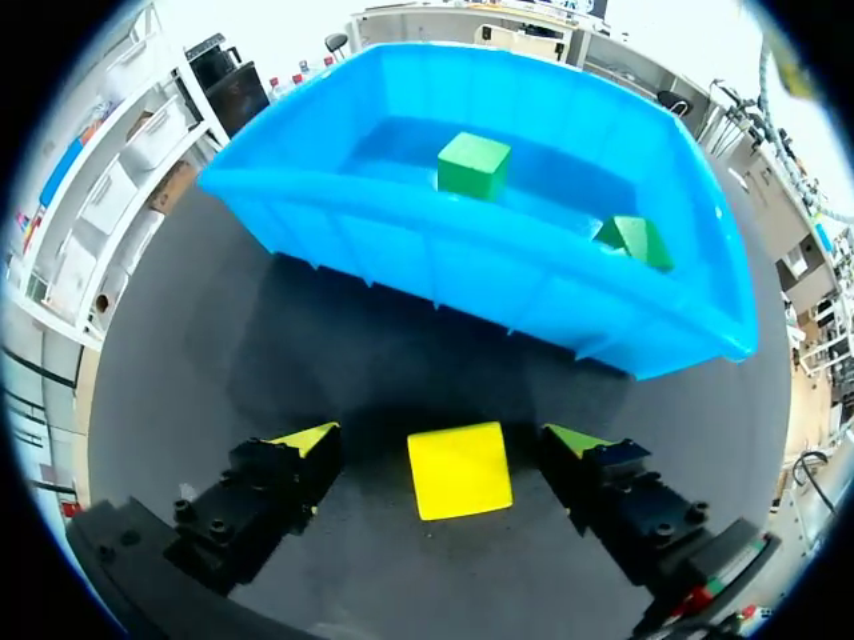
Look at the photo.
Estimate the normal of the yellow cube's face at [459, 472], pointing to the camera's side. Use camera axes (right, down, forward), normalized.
(-0.04, -0.36, -0.93)
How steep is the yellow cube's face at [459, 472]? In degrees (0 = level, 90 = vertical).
1 deg.
